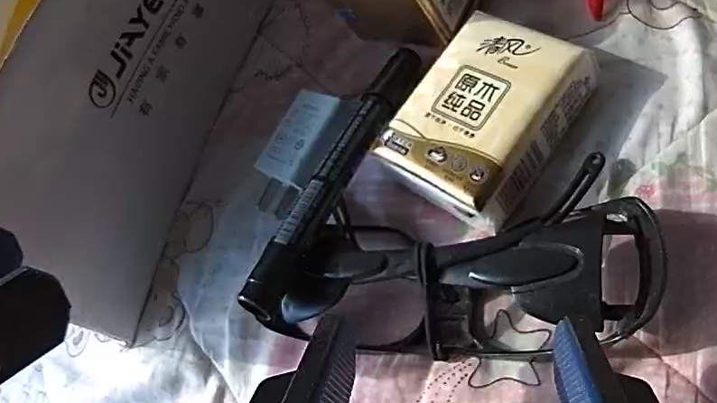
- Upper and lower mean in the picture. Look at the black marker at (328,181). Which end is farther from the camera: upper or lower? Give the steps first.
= Ends: upper (414,51); lower (247,314)
Axis, lower to upper (right, down, forward): x=0.45, y=-0.76, z=0.48
Result: The upper end
